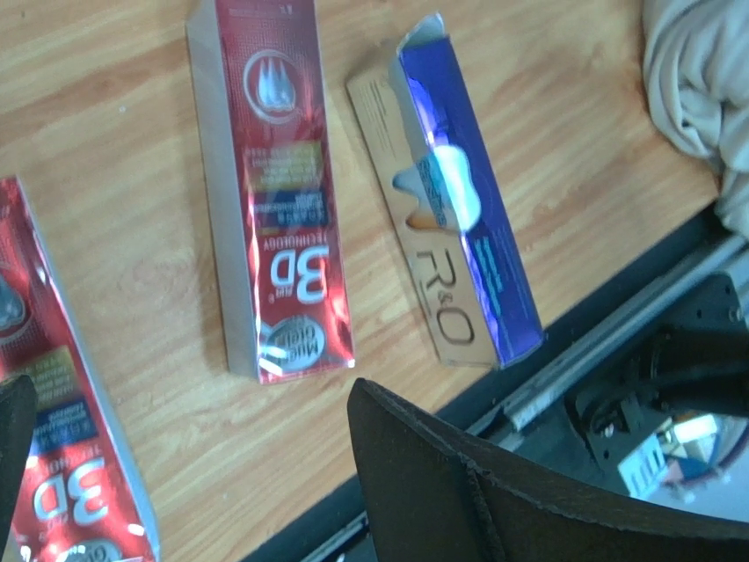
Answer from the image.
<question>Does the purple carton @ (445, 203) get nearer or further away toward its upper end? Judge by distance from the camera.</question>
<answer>Nearer.</answer>
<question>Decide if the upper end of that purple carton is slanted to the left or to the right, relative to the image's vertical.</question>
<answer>Left.</answer>
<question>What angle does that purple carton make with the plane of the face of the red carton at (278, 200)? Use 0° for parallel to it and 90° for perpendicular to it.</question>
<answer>2 degrees.</answer>
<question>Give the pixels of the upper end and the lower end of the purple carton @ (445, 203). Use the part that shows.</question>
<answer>(397, 31) and (491, 369)</answer>
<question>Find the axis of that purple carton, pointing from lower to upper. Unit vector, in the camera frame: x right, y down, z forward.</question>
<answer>(-0.29, -0.93, -0.22)</answer>
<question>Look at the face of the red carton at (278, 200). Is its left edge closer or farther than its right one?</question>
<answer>Closer.</answer>
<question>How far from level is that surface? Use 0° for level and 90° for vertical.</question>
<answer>1 degree.</answer>
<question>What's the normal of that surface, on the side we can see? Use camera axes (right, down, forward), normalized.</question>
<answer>(0.61, -0.03, -0.80)</answer>
